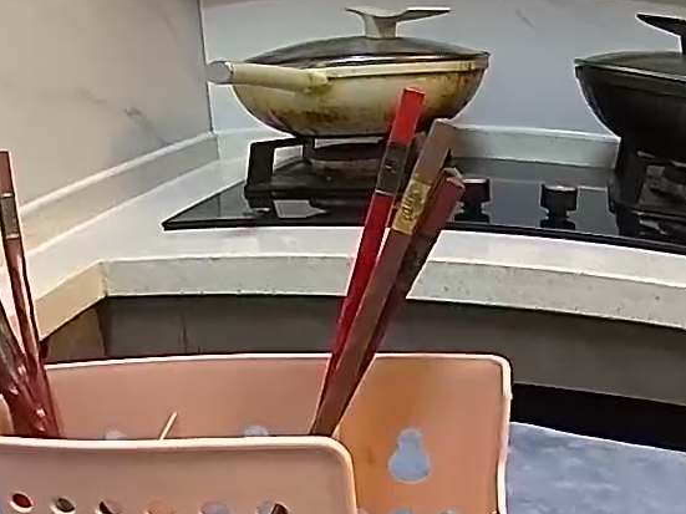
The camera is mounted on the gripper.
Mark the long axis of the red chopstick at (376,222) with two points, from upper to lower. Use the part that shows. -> (418,89) and (335,357)
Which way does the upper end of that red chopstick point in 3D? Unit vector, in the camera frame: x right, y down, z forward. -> (0.27, -0.95, -0.17)
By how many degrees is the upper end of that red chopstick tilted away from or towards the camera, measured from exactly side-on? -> 7 degrees towards the camera.
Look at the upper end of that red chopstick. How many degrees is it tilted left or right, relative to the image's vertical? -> 17 degrees right.
